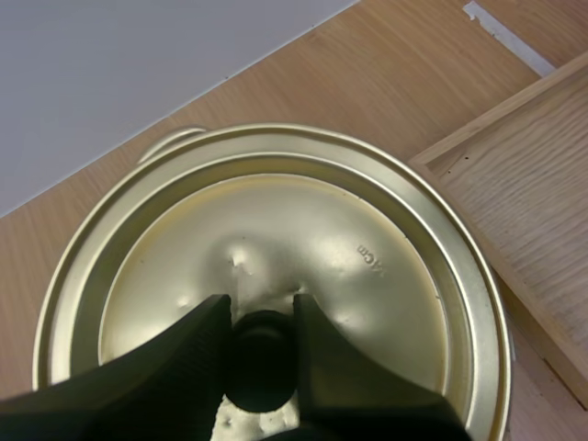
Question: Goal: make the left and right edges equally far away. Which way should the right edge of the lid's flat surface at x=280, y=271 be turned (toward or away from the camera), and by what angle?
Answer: turn it 6° away from the camera

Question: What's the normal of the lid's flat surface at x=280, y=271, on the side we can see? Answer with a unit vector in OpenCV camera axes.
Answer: x=-0.07, y=-0.14, z=-0.99

